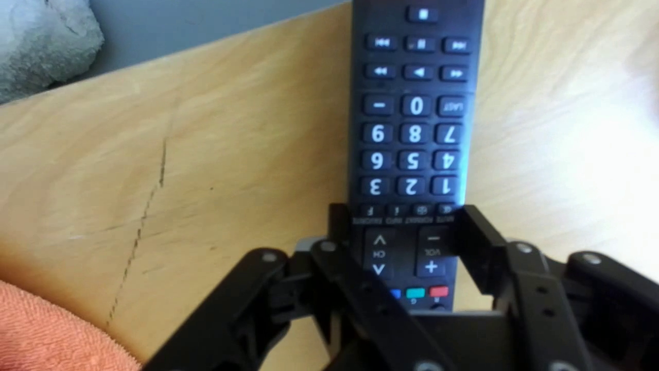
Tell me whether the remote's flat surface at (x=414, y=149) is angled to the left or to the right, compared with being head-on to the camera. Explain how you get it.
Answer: Normal (right, down, forward): [0.09, 0.19, -0.98]
Result: Right.
